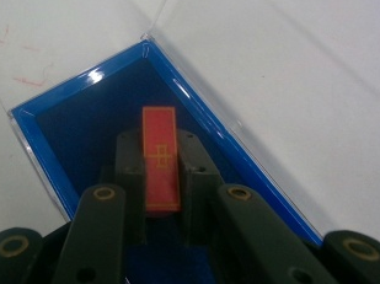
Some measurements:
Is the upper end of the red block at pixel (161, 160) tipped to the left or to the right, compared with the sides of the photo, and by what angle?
left by 4 degrees
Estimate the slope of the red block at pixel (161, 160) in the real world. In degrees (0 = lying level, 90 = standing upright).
1 degree
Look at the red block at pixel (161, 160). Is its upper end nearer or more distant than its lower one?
more distant
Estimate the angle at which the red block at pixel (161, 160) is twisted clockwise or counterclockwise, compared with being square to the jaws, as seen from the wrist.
CCW by 2 degrees
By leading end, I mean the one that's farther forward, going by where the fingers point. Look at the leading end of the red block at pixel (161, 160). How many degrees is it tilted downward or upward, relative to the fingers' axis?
up by 50 degrees
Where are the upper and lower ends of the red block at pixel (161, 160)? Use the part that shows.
(157, 106) and (164, 215)
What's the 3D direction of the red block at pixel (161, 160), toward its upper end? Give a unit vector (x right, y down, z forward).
[-0.10, -0.94, 0.34]
